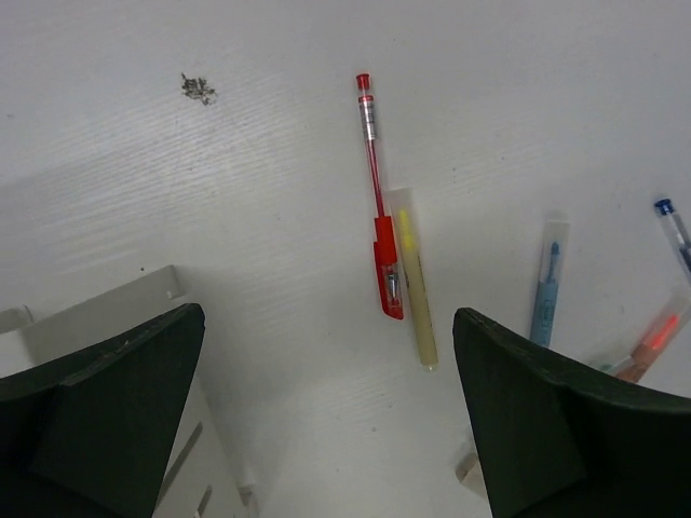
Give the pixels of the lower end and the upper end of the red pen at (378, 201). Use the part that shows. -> (394, 319) and (361, 74)
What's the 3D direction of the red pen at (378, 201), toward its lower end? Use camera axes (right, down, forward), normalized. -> [0.14, 0.98, 0.13]
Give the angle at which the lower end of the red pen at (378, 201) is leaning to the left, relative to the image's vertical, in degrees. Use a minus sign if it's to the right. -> -8
